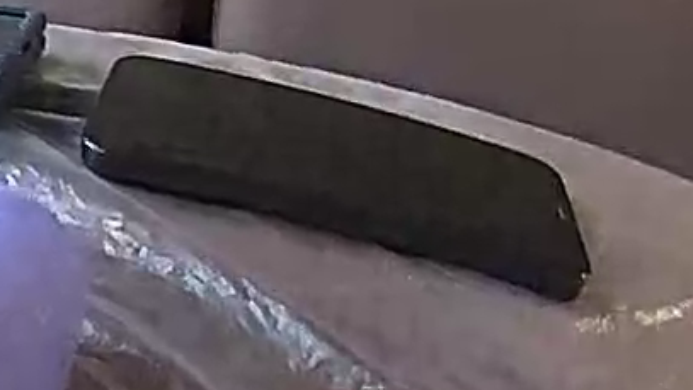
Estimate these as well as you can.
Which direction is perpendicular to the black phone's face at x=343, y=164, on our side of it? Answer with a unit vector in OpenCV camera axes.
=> (0.25, -0.84, -0.48)
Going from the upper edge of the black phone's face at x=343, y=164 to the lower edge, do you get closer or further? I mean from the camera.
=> closer
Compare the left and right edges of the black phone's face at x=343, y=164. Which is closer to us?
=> the left edge
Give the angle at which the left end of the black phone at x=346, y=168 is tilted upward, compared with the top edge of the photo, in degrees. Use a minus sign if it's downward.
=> 16
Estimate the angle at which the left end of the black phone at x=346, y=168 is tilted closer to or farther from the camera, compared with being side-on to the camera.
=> closer to the camera by 5 degrees
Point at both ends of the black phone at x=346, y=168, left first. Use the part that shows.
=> x=89, y=107 and x=594, y=251
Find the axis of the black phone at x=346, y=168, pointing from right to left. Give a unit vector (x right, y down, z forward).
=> (-0.97, -0.24, -0.09)
